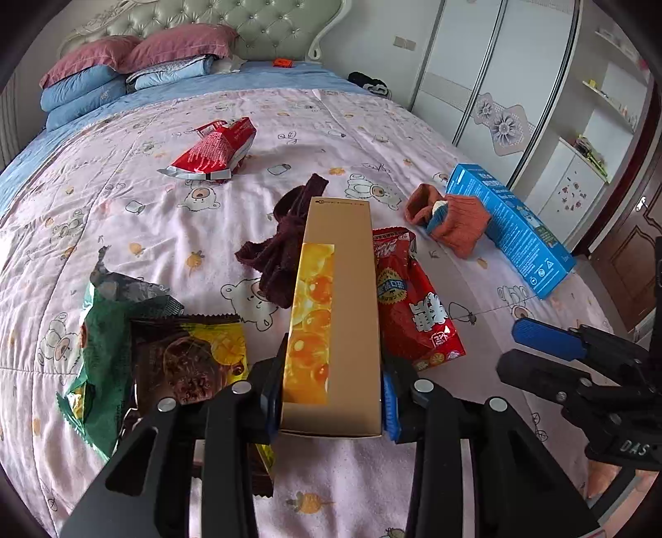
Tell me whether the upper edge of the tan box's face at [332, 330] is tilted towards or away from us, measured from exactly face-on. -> Away from us
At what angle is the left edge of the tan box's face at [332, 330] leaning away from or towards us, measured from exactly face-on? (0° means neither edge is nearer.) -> 3° towards us
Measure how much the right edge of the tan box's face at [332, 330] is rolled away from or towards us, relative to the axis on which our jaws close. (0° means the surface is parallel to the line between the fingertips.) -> 2° away from us
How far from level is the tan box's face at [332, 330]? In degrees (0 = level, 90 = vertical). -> 7°
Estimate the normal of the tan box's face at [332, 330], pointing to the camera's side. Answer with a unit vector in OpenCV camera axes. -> [0.04, -0.61, -0.79]
